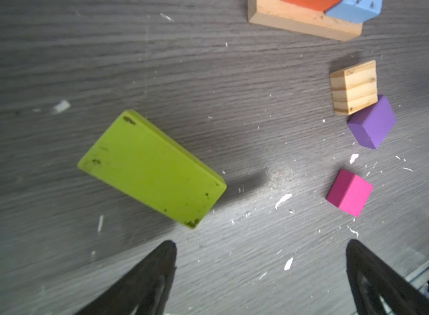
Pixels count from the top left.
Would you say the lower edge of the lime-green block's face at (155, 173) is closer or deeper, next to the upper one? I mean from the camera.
Deeper
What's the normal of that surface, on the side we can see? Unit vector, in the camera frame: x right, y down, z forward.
[0.16, 0.24, -0.96]
